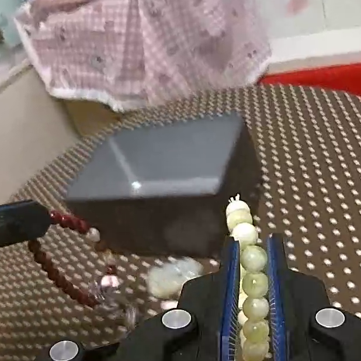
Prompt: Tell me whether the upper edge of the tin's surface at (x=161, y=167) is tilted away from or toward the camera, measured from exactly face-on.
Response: away

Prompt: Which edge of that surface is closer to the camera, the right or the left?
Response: the right edge

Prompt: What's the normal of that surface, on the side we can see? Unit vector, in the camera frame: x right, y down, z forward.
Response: x=-0.36, y=-0.75, z=-0.56

